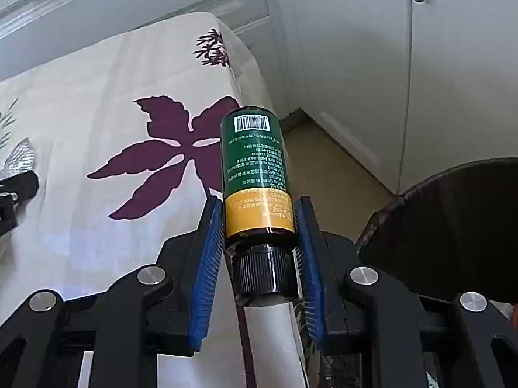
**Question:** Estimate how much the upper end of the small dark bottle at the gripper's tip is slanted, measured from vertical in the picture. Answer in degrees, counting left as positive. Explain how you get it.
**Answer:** Ends: upper (246, 107); lower (268, 304)
Result: 6

